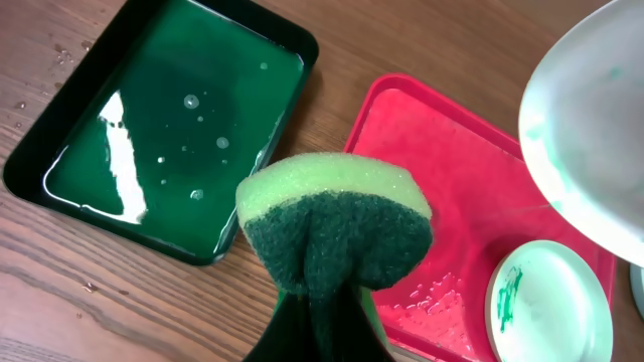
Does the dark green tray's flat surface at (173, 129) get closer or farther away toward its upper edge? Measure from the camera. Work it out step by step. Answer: Normal (right, down, forward): (0.27, -0.22, -0.94)
Result: Farther away.
